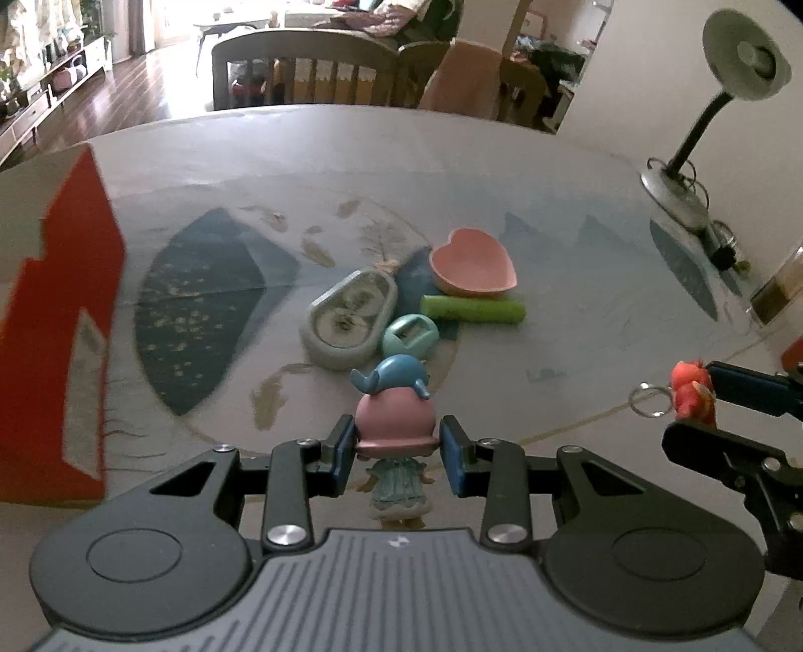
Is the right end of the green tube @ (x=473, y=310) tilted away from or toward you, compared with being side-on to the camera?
away from me
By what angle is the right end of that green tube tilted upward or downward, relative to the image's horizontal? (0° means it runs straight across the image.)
downward by 4°
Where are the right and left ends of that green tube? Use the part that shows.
(x=526, y=314) and (x=420, y=307)
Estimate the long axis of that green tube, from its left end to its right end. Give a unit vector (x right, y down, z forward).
x=0.97, y=0.04, z=0.23
